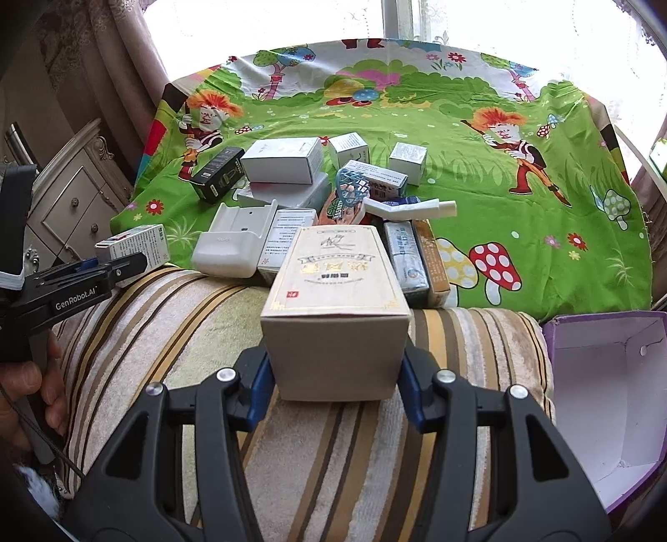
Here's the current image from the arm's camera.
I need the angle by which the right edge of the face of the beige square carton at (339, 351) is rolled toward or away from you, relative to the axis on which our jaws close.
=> away from me by 1°
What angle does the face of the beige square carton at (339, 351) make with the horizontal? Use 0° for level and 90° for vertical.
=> 60°
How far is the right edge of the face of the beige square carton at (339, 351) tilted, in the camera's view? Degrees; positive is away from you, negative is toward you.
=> 3
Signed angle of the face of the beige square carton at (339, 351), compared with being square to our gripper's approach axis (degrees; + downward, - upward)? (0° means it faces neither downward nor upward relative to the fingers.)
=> 10
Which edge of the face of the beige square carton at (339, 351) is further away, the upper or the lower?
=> the lower edge
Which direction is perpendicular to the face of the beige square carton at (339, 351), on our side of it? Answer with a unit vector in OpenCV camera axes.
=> [0.01, 0.46, -0.89]
